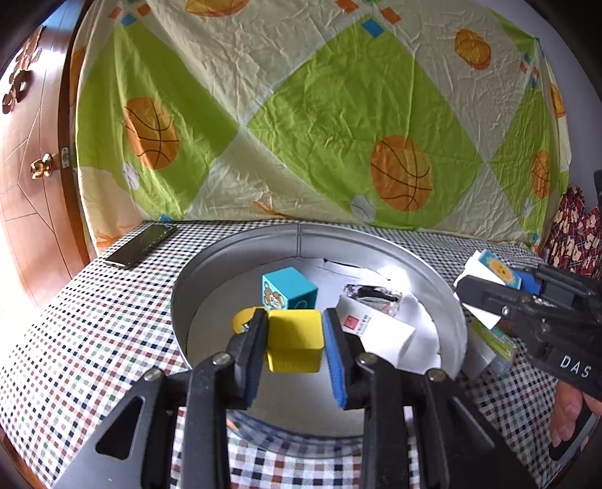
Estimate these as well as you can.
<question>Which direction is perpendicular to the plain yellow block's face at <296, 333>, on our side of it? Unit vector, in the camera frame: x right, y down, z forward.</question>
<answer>(0.05, -0.69, -0.72)</answer>
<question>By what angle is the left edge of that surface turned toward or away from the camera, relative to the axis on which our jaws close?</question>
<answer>toward by 1 degree</answer>
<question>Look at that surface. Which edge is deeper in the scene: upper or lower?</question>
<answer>upper</answer>
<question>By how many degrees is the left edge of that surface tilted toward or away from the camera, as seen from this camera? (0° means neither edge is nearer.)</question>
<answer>toward by 2 degrees</answer>
